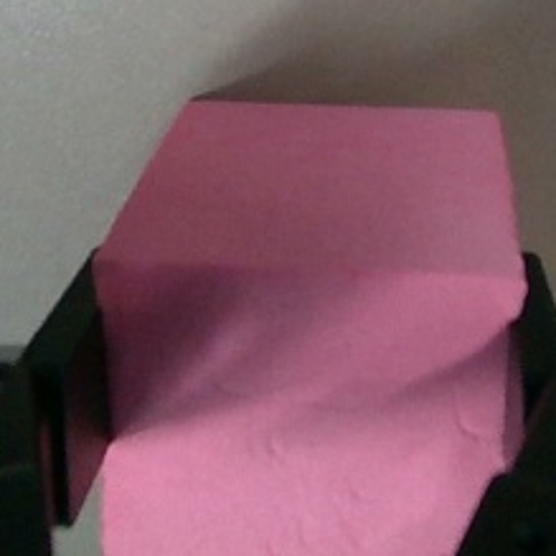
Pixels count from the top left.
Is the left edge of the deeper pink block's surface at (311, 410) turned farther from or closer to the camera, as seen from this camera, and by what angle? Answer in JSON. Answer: {"direction": "farther", "degrees": 6}
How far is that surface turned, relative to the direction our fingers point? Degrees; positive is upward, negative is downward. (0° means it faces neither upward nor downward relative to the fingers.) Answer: -6
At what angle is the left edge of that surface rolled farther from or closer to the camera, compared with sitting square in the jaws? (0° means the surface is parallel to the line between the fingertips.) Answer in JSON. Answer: {"direction": "farther", "degrees": 2}
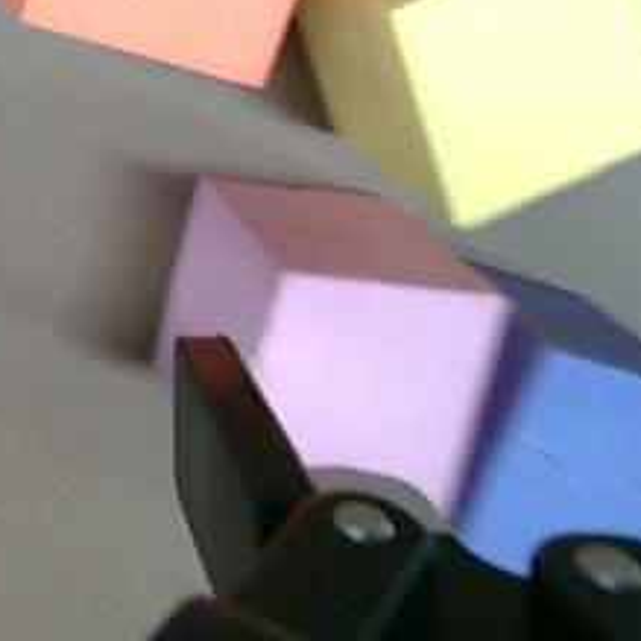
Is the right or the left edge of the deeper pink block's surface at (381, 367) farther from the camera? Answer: Right.
